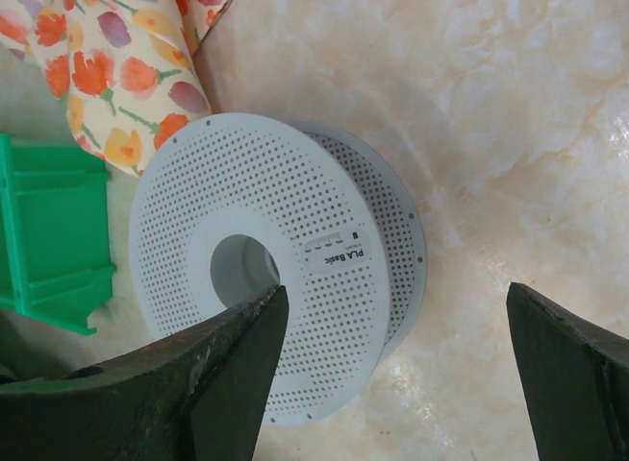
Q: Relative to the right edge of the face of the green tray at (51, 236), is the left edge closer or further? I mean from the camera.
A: Closer
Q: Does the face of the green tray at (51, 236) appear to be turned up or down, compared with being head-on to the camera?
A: Down
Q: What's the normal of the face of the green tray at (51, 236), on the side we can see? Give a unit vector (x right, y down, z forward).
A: x=0.91, y=0.18, z=-0.38
